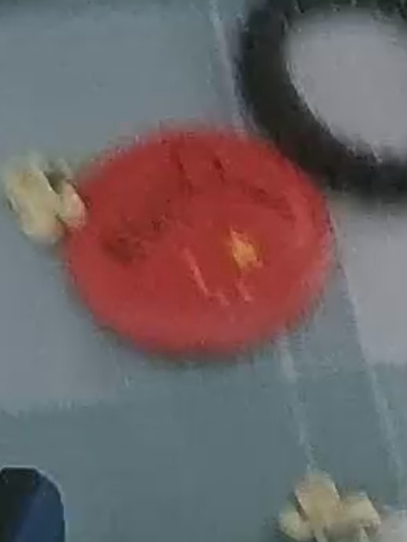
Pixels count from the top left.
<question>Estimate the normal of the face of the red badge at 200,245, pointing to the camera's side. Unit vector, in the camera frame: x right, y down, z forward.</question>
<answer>(0.09, -0.49, -0.87)</answer>
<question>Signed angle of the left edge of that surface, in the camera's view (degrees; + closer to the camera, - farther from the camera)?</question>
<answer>6</answer>
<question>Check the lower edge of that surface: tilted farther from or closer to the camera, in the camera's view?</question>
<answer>closer to the camera</answer>
